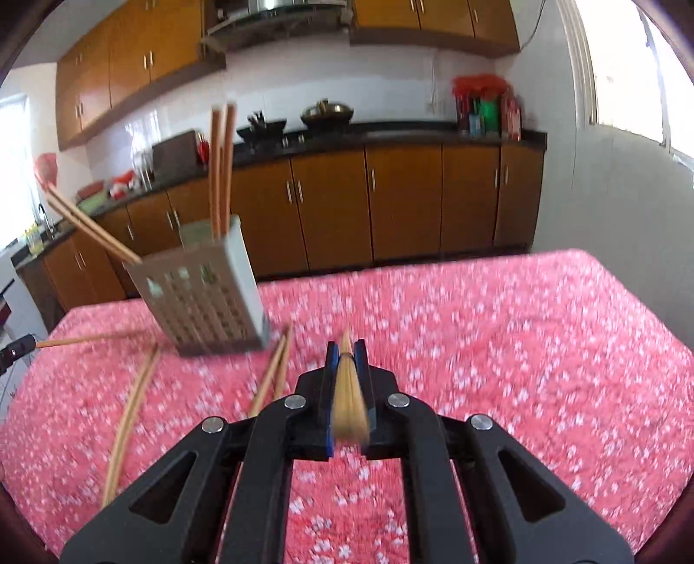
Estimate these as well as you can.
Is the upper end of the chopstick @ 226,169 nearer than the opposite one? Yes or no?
Yes
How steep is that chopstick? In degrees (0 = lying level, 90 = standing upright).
62°
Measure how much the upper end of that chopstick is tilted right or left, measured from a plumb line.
14° right
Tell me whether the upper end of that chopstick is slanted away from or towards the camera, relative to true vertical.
Towards the camera
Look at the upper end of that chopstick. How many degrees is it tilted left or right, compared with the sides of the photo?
3° right
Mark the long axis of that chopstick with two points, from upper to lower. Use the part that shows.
233,103 and 225,236
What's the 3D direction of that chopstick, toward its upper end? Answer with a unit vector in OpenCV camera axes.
(0.30, -0.62, -0.73)
